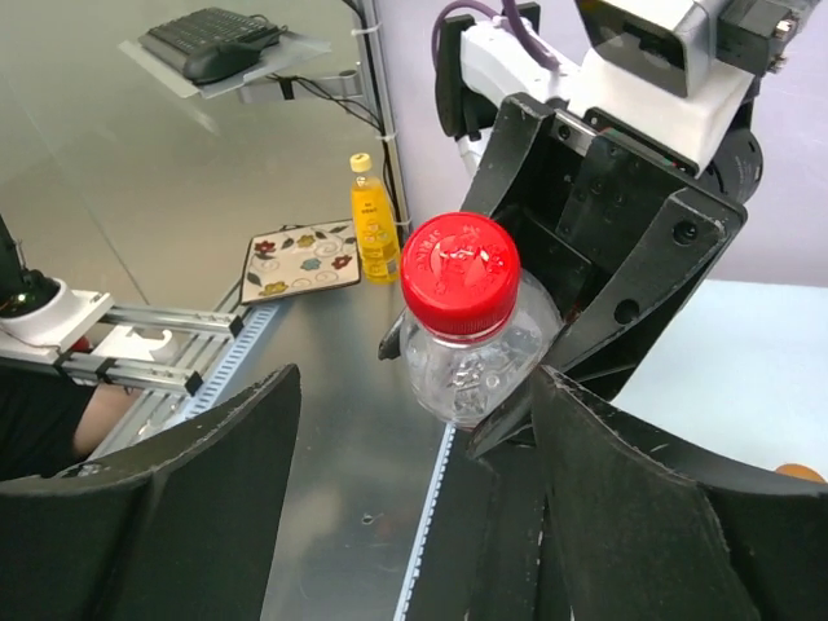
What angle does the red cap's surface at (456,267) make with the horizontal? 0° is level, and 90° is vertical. 25 deg
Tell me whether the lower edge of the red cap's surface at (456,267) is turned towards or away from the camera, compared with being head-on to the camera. towards the camera
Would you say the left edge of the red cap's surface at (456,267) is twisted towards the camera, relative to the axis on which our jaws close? no
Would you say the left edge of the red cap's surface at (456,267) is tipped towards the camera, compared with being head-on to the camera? no
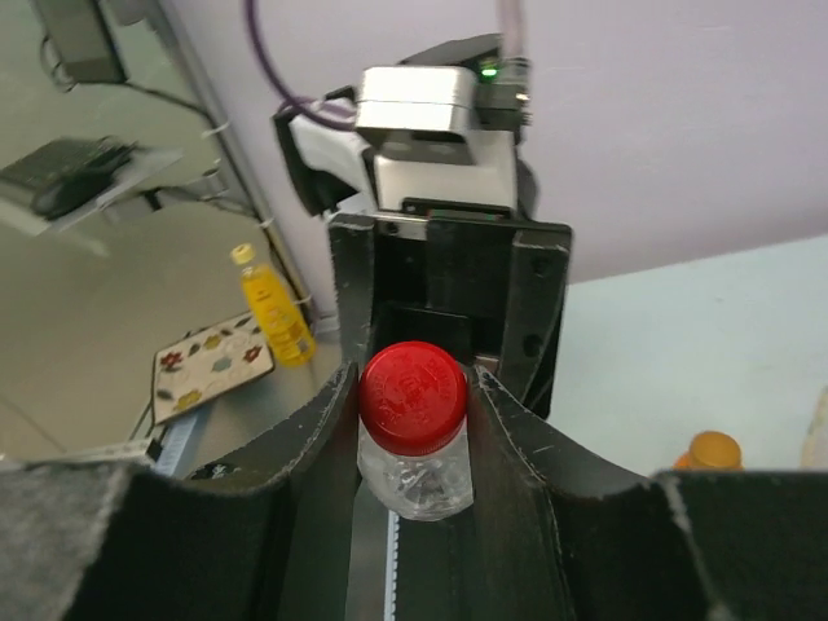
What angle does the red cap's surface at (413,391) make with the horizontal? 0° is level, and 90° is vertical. 30 deg
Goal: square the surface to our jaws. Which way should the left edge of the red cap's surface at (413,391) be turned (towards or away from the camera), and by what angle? turn it towards the camera by 1 deg
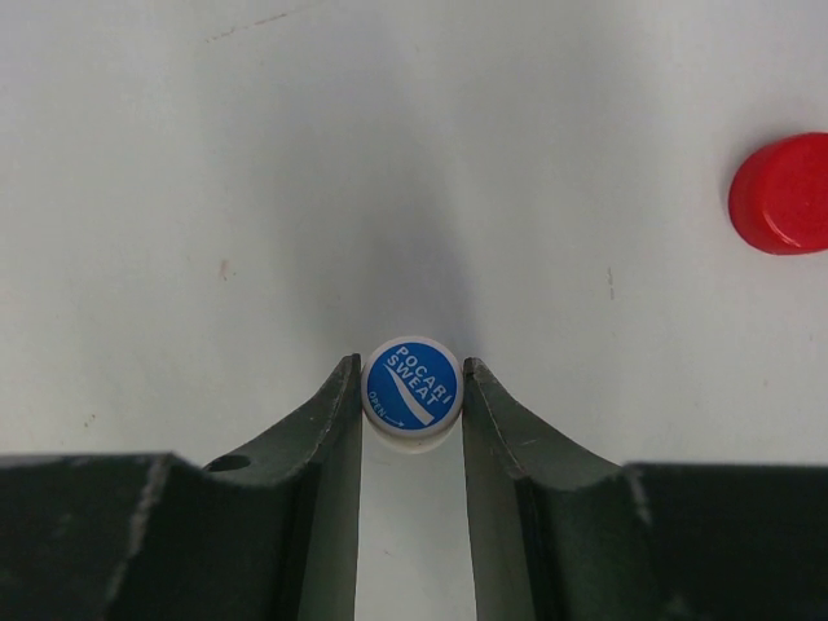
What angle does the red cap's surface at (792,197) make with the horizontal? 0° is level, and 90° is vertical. 4 deg
